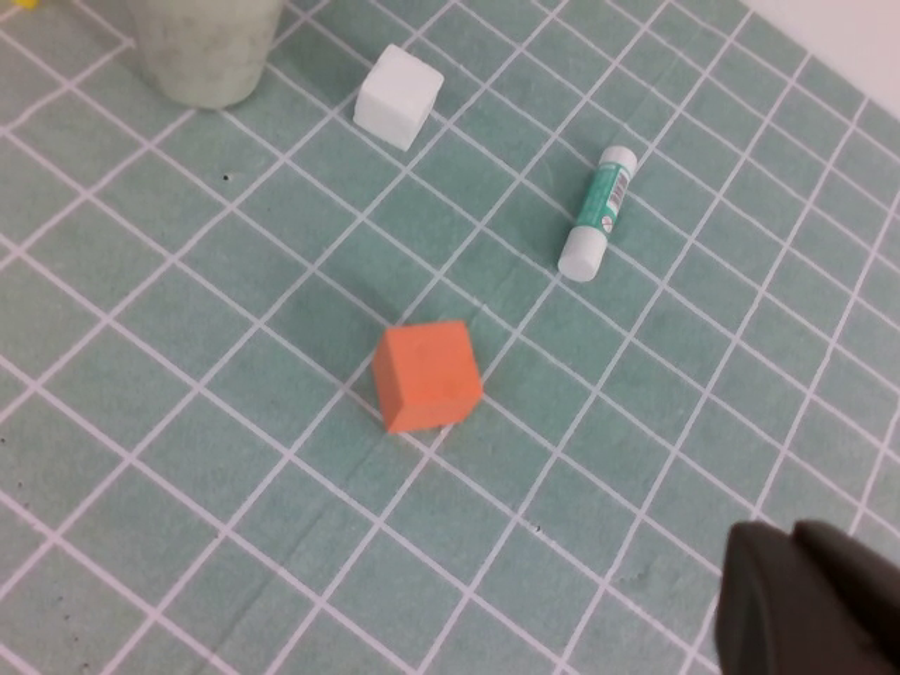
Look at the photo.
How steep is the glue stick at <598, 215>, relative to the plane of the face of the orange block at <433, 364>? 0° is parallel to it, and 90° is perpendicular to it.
2 degrees
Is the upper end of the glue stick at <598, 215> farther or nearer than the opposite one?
Farther
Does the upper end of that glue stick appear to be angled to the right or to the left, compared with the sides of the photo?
Right
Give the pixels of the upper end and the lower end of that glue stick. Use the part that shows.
<625, 147> and <572, 280>
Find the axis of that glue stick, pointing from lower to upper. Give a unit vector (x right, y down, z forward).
[0.37, -0.78, 0.51]
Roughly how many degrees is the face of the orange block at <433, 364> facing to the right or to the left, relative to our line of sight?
17 degrees right
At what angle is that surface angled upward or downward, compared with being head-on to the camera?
22 degrees up
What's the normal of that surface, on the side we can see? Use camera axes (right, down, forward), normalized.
[0.30, -0.39, -0.87]
